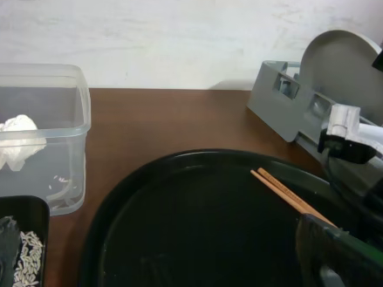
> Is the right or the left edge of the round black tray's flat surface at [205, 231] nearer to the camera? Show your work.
Normal (right, down, forward): x=0.19, y=-0.82, z=-0.54
Result: the left edge
